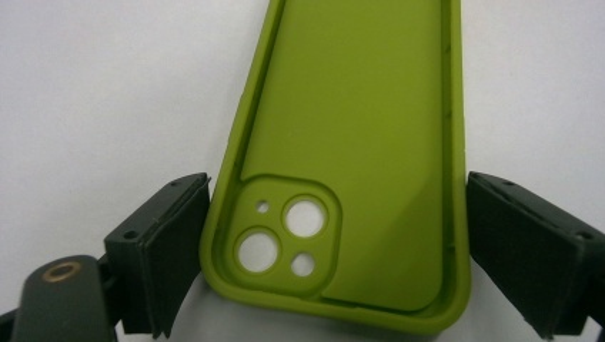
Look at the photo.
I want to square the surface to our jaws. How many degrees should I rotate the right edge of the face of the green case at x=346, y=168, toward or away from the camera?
turn it away from the camera by 1 deg
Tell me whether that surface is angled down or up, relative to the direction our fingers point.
up
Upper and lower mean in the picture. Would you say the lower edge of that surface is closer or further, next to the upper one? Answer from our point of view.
closer
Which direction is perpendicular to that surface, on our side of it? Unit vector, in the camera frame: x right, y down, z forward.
x=-0.03, y=-0.32, z=-0.95
